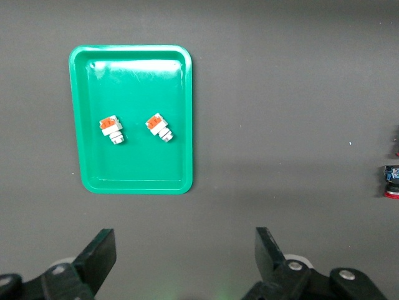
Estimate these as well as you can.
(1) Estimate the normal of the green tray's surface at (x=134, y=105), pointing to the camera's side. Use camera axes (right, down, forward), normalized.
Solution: [-0.03, 0.20, -0.98]
